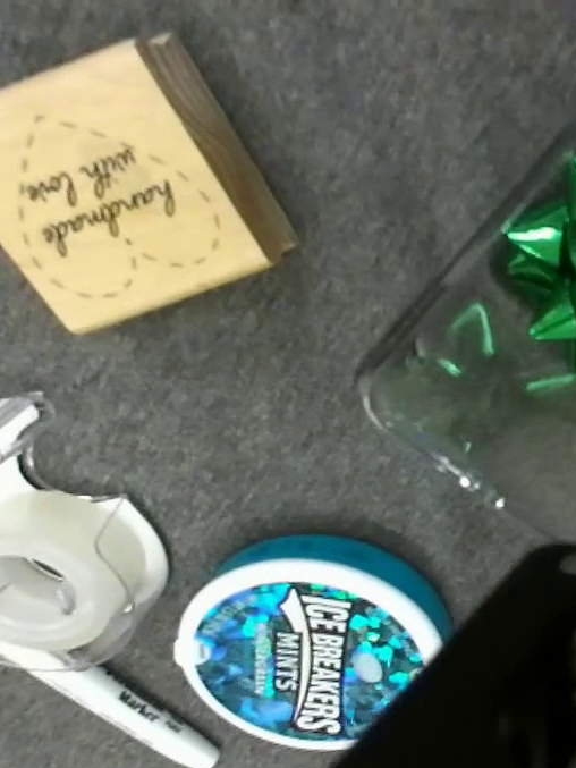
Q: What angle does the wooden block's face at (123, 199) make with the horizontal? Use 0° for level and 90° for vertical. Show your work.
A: Normal (right, down, forward): (-0.33, 0.42, -0.84)
Up: (-0.36, 0.44, -0.82)
Result: 2 deg.
